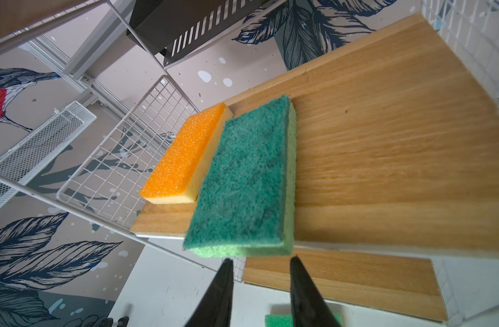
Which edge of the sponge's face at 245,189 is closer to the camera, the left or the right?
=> right
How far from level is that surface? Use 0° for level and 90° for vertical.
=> 1°
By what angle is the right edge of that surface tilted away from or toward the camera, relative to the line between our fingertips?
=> toward by 29°
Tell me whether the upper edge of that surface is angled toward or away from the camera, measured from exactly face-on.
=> away
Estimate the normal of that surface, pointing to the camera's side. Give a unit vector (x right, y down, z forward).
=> (-0.52, -0.60, -0.61)
